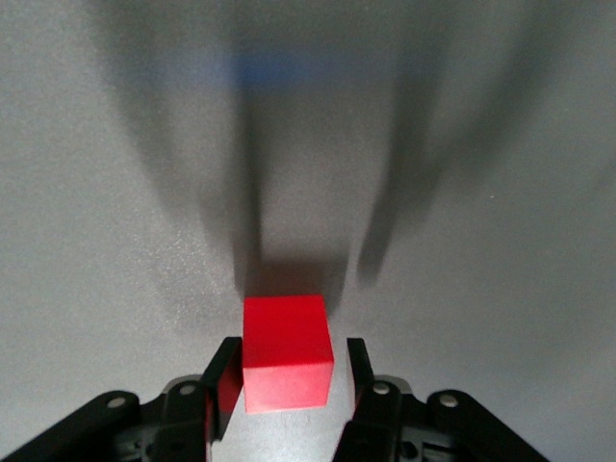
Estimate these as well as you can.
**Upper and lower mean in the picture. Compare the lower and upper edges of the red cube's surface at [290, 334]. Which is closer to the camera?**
lower

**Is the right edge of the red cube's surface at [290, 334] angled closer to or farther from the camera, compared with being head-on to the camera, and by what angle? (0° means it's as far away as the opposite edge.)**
farther by 2 deg

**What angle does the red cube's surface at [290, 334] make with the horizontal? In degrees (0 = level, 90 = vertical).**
88 deg

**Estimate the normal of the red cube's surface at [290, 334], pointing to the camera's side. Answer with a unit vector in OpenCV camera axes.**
x=0.06, y=-0.77, z=-0.63

